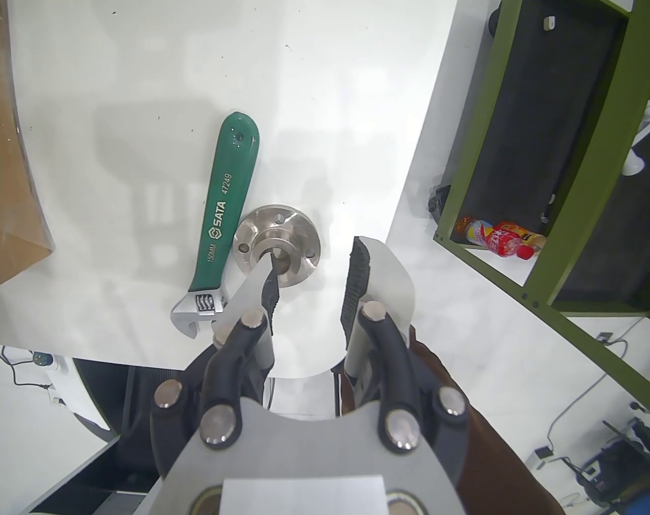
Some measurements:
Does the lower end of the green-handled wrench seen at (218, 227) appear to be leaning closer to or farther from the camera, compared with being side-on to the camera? farther
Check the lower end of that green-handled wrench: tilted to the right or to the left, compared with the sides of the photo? left
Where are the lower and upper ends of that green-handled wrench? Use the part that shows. (198, 338) and (242, 113)
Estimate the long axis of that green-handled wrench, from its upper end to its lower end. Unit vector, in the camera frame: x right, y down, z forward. [-0.34, 0.87, 0.36]
